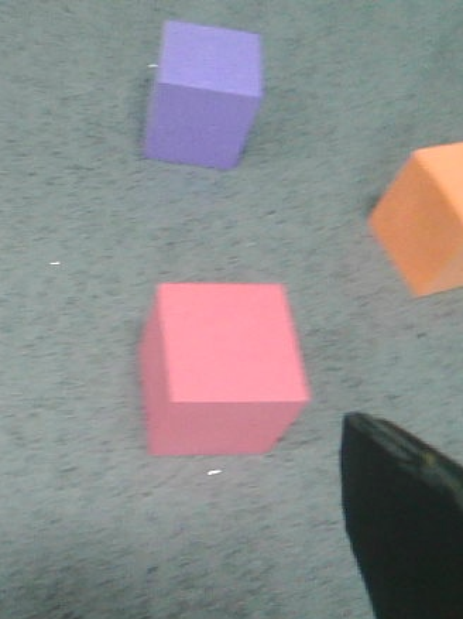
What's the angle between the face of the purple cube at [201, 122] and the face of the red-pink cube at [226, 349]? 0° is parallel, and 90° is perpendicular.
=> 89 degrees
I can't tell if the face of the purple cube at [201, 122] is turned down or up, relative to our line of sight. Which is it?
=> down
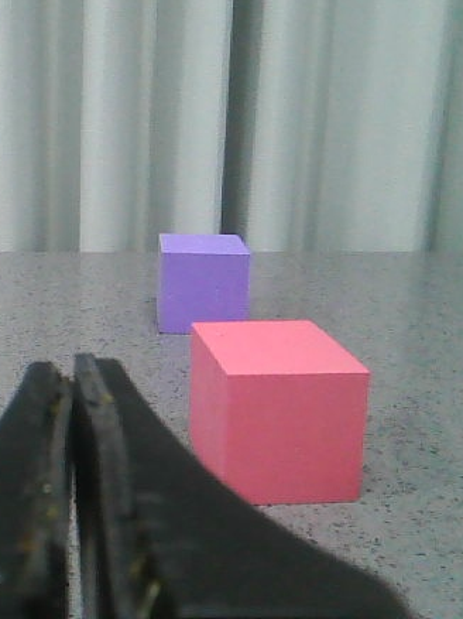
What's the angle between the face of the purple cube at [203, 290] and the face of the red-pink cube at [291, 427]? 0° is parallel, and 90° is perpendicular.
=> 7 degrees
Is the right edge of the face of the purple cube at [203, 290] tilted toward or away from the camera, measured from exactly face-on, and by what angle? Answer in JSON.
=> {"direction": "away", "degrees": 7}
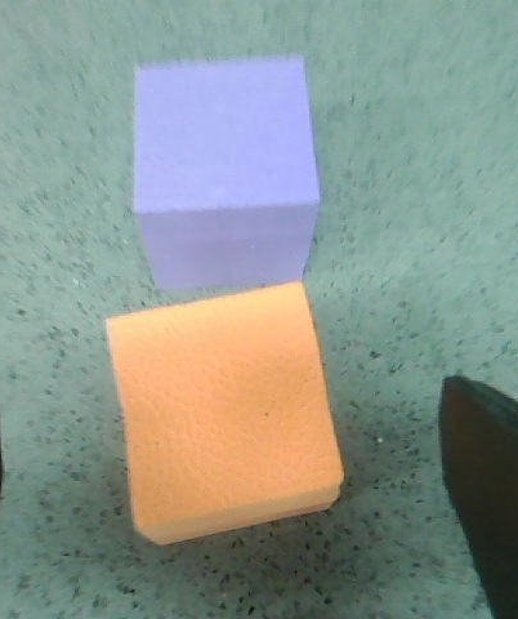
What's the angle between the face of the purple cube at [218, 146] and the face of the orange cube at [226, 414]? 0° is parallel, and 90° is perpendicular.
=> 1 degree
